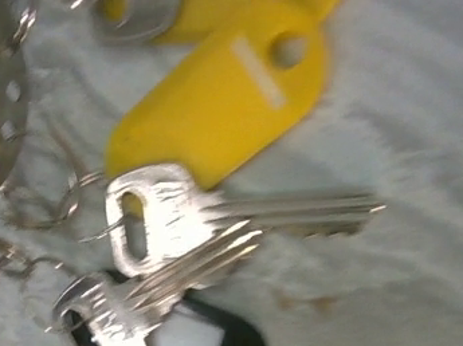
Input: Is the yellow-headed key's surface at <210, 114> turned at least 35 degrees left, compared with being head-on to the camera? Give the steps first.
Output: Normal (right, down, forward): [-0.25, 0.10, -0.96]
Result: no
